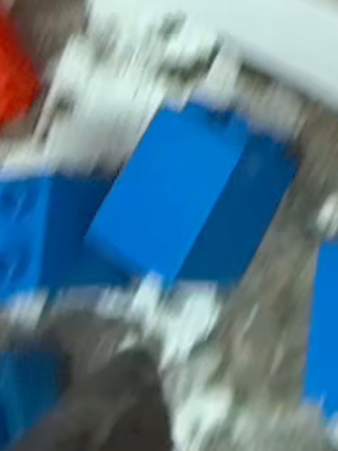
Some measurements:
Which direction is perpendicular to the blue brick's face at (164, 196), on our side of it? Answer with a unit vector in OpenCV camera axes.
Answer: [-0.58, -0.11, -0.81]
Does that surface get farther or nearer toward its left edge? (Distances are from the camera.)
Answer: Farther.
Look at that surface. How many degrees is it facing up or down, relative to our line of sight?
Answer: Up by 9°.
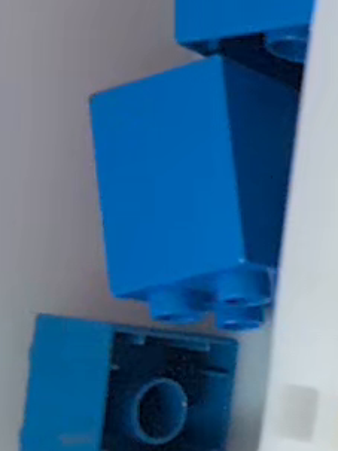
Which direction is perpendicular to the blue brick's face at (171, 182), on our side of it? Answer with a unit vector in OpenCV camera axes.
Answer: [-0.71, -0.15, -0.69]
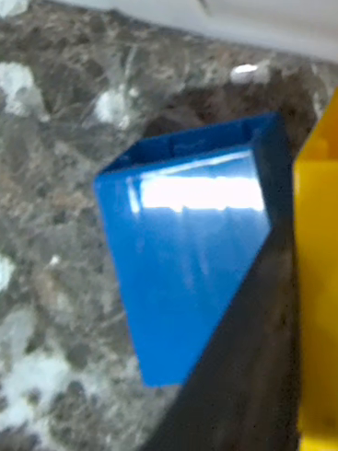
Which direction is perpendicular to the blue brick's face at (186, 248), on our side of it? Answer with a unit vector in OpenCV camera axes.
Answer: [-0.43, 0.47, -0.77]
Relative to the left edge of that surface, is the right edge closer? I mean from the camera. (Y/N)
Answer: Y
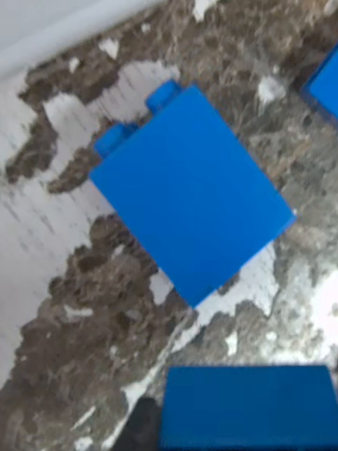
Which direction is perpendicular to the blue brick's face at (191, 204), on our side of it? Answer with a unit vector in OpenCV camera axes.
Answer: [-0.11, 0.20, -0.97]
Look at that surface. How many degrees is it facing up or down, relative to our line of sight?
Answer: Down by 10°.
